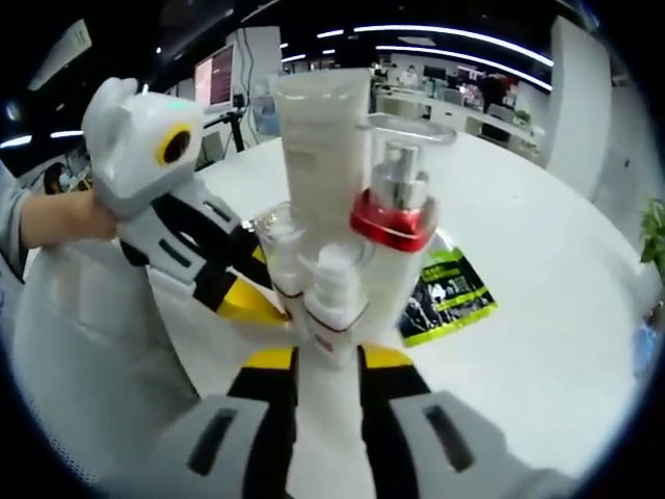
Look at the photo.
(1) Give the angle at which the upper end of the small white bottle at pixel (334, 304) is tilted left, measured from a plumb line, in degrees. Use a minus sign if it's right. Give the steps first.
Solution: Ends: upper (335, 240); lower (333, 367)
Axis, lower to upper (right, down, forward): (0.00, -0.82, -0.58)
Up: (-0.04, -0.71, -0.71)
Result: -3
